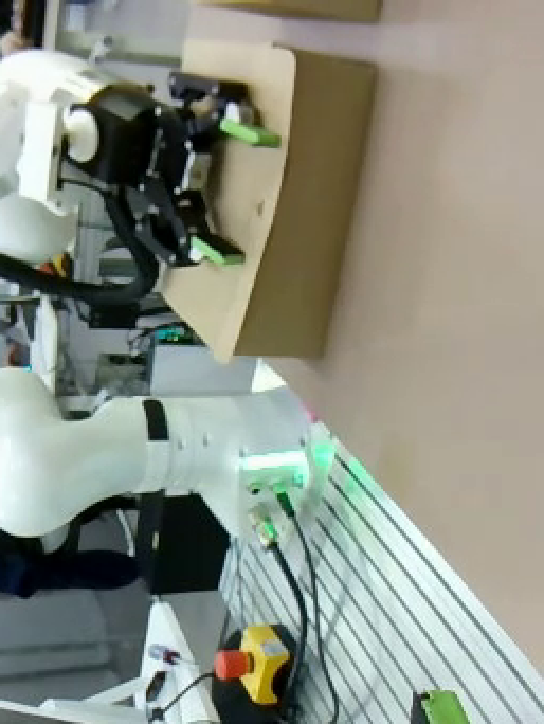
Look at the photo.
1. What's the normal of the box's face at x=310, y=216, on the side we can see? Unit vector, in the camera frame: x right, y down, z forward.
[0.41, 0.39, -0.83]
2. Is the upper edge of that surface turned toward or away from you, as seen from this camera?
toward me
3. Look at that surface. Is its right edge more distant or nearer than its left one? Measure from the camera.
more distant
